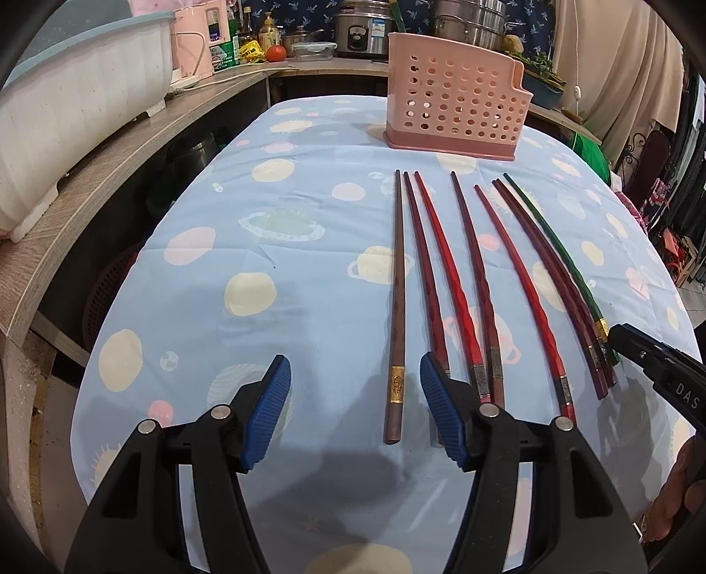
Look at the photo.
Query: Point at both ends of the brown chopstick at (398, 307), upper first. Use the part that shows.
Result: (397, 170) and (391, 444)
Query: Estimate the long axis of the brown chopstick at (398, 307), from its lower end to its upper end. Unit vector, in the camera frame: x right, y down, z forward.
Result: [0.11, -0.80, 0.59]
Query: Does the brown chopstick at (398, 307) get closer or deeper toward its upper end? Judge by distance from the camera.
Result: Deeper
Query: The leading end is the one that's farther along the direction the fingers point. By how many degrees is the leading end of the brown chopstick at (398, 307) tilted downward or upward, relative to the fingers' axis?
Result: 38° upward
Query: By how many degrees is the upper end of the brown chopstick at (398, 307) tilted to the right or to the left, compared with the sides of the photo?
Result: 1° to the right
